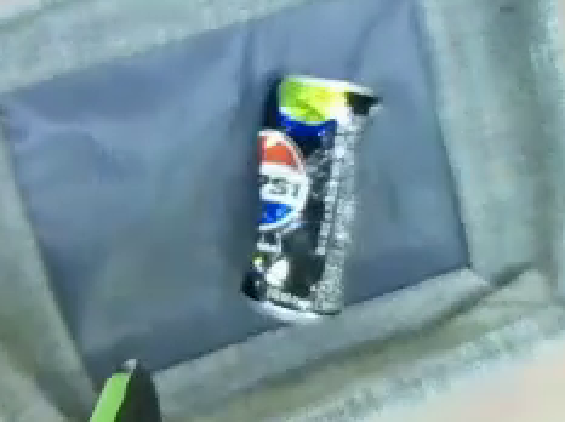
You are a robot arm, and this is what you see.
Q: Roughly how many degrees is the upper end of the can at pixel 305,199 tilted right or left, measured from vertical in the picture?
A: Right by 6 degrees.
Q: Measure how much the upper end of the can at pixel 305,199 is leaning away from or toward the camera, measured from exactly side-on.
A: Toward the camera by 11 degrees.
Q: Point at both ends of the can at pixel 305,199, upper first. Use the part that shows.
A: 318,77 and 292,322
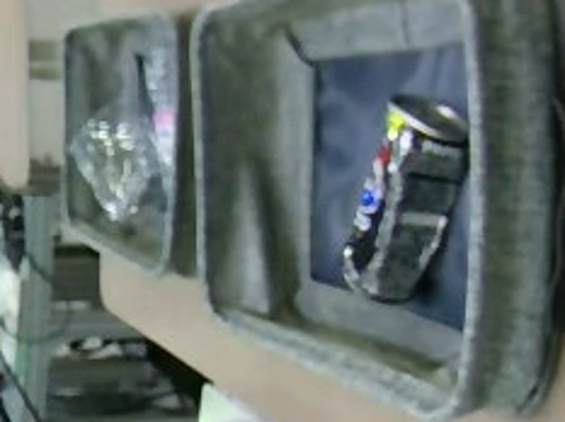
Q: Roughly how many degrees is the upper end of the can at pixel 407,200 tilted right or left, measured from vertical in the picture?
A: Right by 17 degrees.
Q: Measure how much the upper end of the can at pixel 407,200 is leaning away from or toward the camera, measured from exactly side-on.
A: Toward the camera by 22 degrees.
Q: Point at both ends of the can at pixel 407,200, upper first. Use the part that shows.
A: 435,101 and 374,297
